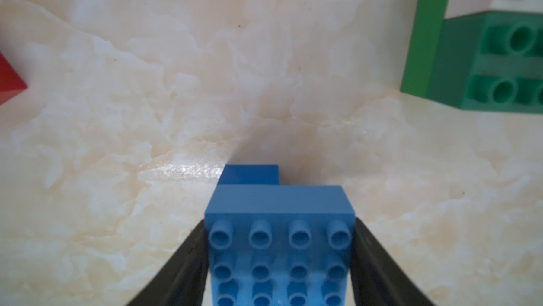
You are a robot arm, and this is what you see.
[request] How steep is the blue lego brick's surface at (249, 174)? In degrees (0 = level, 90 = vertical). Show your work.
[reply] Normal (right, down, forward): x=0.02, y=-0.84, z=-0.54
Up: x=0.01, y=0.41, z=-0.91
Result: 82°.
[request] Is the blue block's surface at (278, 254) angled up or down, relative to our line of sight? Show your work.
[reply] Normal (right, down, forward): x=-0.01, y=0.36, z=-0.93
Result: Down.
